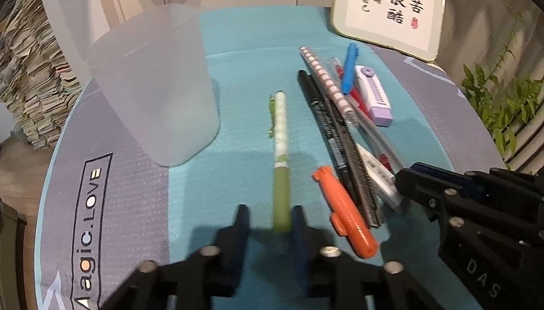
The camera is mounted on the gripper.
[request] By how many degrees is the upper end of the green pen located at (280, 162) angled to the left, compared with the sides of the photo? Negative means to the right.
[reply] 2
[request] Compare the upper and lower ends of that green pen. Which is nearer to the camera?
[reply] lower
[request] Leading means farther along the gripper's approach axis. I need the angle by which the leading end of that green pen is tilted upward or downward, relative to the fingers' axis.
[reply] 45° up
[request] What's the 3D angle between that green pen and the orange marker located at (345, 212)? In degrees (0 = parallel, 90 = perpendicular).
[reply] 21°
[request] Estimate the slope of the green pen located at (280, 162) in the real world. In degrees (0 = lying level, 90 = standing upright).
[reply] 1°
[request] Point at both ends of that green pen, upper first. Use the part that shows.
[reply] (277, 91) and (283, 233)
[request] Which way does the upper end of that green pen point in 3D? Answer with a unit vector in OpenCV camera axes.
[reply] [-0.01, -0.86, 0.52]
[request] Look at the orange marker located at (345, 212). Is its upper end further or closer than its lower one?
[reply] further
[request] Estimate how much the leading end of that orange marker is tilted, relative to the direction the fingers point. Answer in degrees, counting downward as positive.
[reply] -42
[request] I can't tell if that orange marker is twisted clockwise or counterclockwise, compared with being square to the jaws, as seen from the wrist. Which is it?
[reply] CCW
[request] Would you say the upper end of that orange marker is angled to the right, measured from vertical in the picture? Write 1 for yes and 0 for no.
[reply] 0
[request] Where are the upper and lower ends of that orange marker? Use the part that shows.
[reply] (319, 167) and (368, 258)
